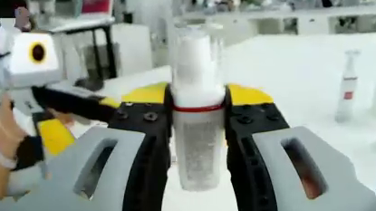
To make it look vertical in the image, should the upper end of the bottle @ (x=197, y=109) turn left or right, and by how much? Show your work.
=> Ends: upper (x=194, y=26); lower (x=201, y=190)
Result: turn it 2 deg right
